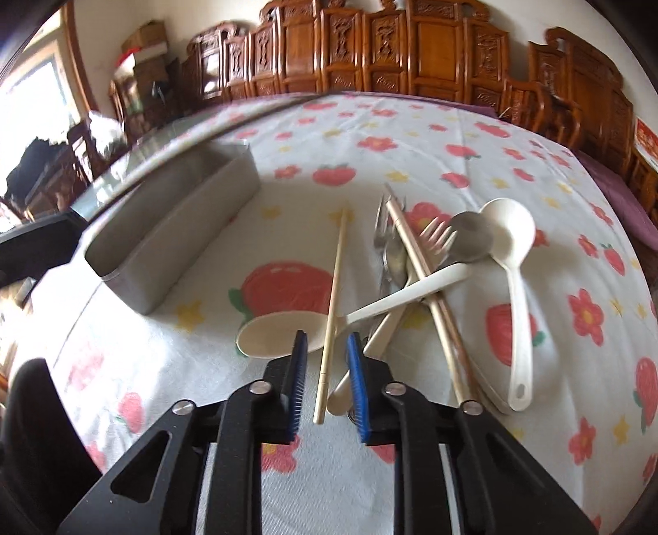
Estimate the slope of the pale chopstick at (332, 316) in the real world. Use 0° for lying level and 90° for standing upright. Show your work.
Ends: upper (344, 208); lower (318, 424)
Axis, lower to upper (right, down, forward): [0.11, -0.72, 0.69]
Up: [-0.11, -0.63, -0.77]
Result: 5°

